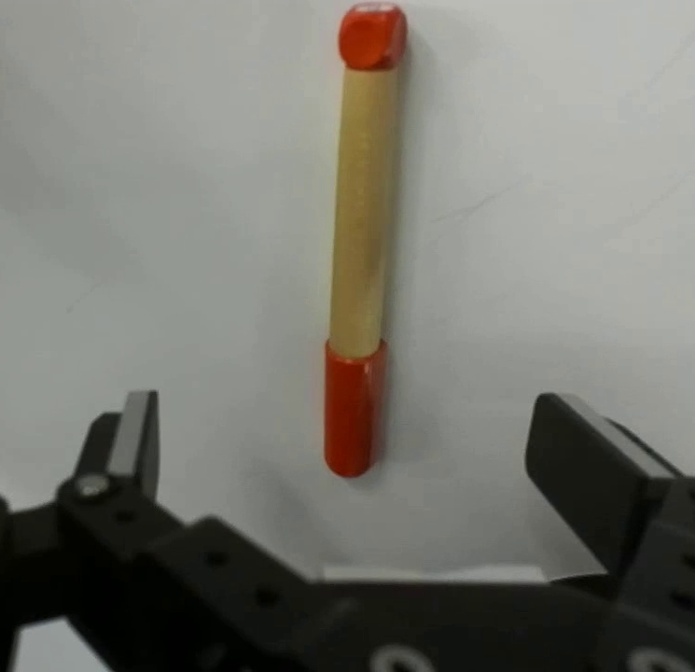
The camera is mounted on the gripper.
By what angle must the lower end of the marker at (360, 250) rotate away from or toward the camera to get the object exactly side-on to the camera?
turn it toward the camera by 29°
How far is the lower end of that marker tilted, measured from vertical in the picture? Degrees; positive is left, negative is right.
3
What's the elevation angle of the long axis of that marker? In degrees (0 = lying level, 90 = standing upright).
1°
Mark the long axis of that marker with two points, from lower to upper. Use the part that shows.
(348, 476) and (374, 2)
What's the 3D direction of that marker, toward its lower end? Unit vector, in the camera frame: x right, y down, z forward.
[-0.04, 0.84, 0.54]
